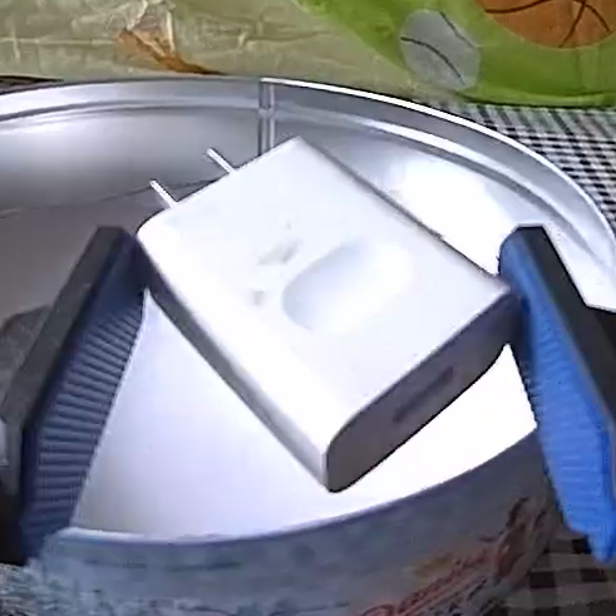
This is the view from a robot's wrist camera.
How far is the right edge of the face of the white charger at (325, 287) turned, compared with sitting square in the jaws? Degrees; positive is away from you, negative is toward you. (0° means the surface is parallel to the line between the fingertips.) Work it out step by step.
Normal (right, down, forward): [-0.07, -0.56, -0.83]
Line between the fingertips: [1.00, 0.00, 0.00]
Result: -4
